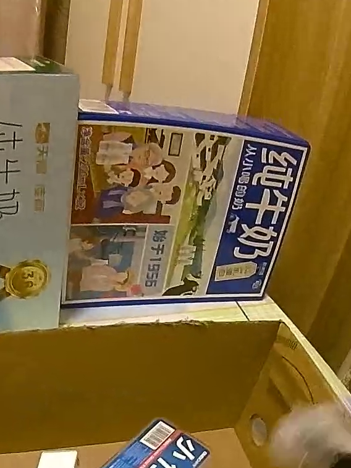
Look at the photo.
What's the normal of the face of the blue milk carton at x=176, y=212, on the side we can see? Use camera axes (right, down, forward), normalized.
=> [0.36, 0.45, -0.82]
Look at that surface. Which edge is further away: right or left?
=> Right
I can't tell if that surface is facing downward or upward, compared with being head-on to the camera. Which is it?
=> Down
